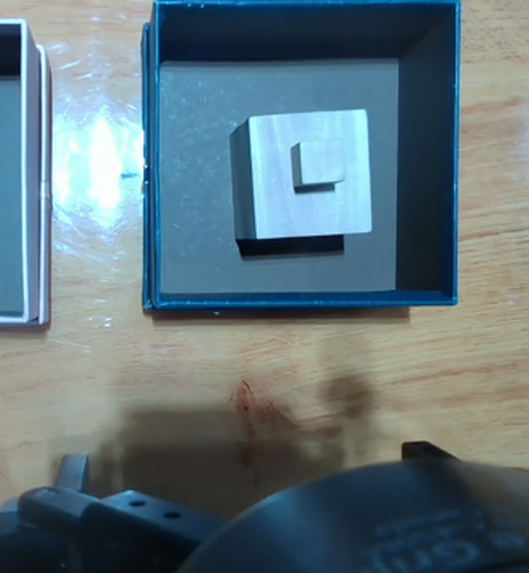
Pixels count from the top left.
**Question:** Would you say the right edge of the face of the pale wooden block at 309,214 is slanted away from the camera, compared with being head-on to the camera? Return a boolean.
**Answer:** true

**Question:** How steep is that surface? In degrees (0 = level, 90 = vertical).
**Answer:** 4 degrees

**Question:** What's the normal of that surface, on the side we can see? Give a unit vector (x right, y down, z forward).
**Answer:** [0.17, 0.08, -0.98]

